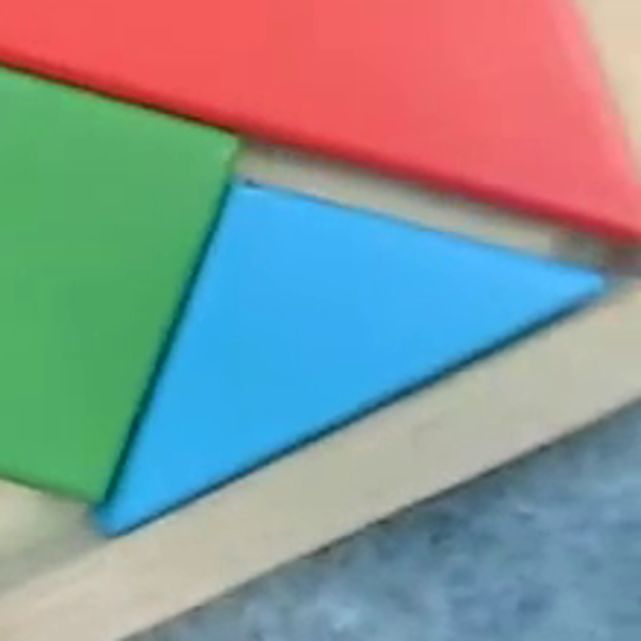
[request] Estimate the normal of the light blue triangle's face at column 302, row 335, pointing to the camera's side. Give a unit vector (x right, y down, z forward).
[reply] x=0.36, y=0.24, z=-0.90
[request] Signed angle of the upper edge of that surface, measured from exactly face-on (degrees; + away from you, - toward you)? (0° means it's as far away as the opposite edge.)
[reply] -15
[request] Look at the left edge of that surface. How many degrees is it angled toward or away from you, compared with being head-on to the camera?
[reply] Toward by 21°.
